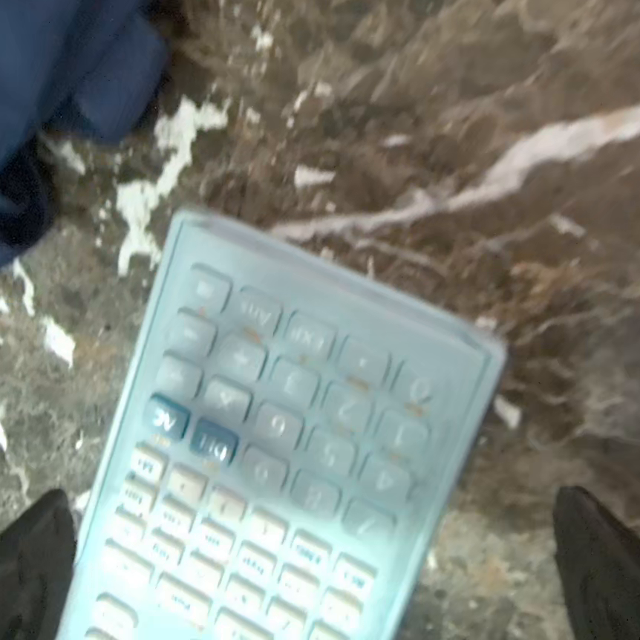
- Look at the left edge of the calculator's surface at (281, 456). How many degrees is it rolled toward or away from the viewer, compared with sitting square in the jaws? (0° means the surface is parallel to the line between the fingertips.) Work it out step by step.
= Normal (right, down, forward): [-0.22, 0.29, -0.93]
Line between the fingertips: [1.00, -0.01, 0.03]
Result: 14 degrees away.
